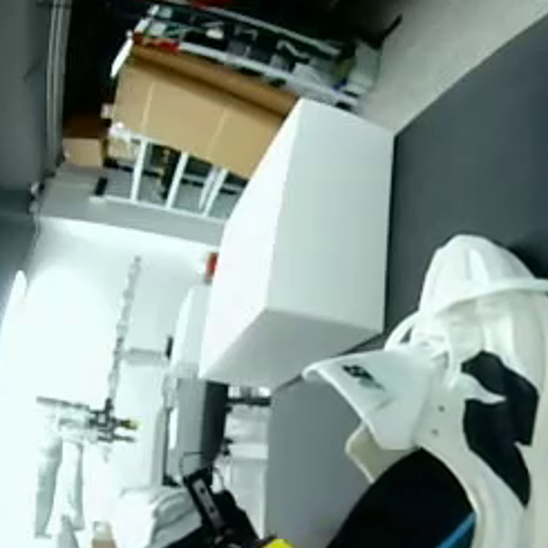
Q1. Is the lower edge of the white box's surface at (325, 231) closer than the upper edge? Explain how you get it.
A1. Normal (right, down, forward): x=0.35, y=-0.38, z=-0.86
Result: Yep.

